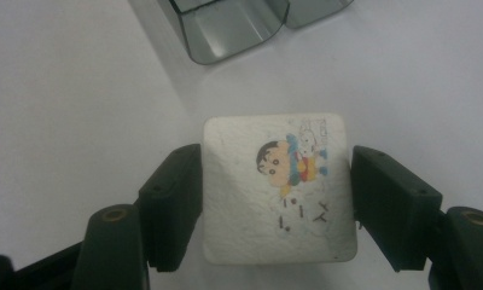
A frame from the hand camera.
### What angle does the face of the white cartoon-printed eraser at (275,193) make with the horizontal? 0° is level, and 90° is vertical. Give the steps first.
Normal (right, down, forward): [-0.05, -0.18, -0.98]
Up: [0.03, -0.31, -0.95]
Result: 9 degrees

